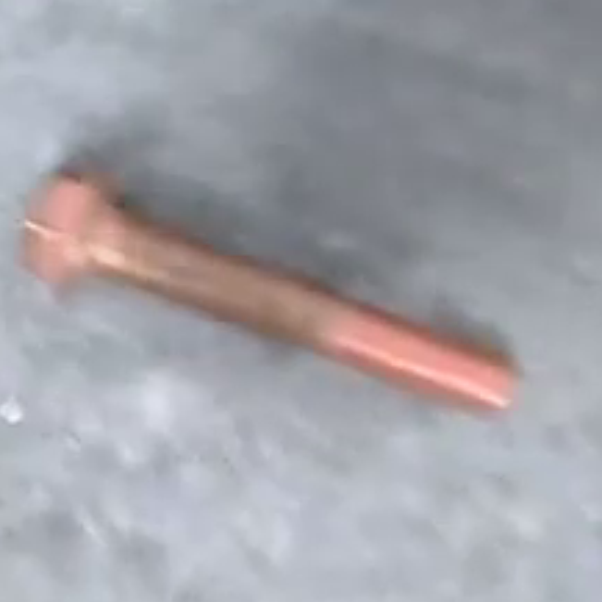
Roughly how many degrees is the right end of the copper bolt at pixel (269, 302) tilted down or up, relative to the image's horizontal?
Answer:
21 deg down
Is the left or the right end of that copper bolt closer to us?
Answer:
Left
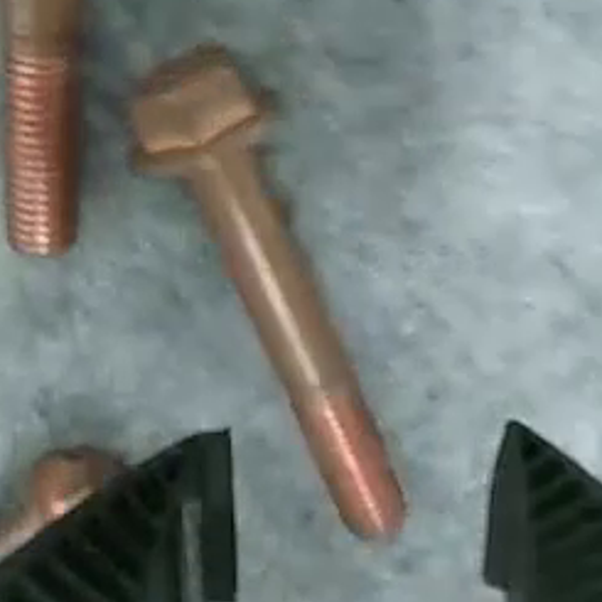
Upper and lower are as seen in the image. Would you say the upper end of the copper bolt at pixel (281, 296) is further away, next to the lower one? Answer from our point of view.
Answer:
No
